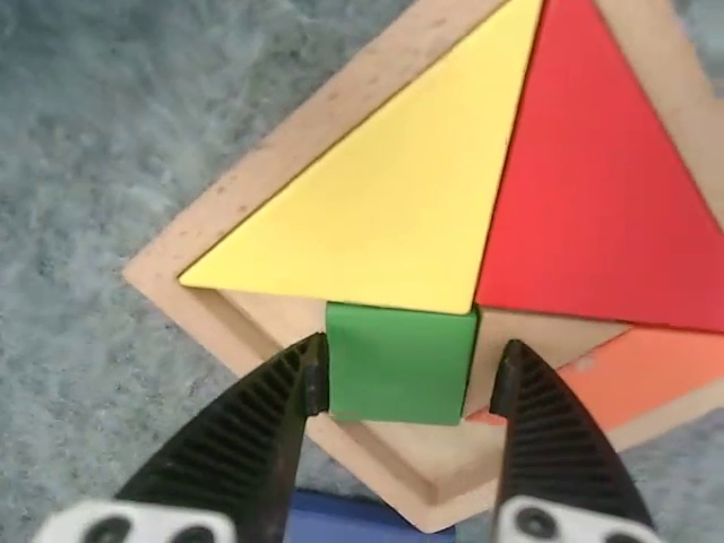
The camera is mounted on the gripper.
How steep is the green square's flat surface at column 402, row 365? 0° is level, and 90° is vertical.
1 deg
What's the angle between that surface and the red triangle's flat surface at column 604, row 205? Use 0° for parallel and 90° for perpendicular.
2 deg
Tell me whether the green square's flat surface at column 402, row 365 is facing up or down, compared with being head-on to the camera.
down
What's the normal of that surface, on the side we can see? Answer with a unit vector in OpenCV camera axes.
x=-0.08, y=0.46, z=-0.88
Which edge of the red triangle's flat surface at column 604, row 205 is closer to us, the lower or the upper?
the upper edge
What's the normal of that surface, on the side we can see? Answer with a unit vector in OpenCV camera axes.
x=-0.05, y=0.45, z=-0.89
